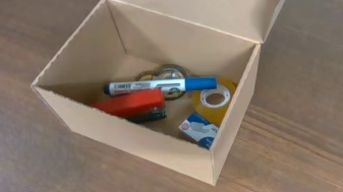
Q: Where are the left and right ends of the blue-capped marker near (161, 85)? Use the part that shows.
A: (104, 87) and (216, 83)
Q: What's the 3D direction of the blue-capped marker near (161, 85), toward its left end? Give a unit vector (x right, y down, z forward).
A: (-0.99, 0.04, 0.13)
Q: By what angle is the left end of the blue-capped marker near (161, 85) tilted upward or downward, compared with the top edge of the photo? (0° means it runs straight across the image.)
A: 2° down
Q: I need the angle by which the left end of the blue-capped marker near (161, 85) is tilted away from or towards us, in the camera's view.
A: 9° away
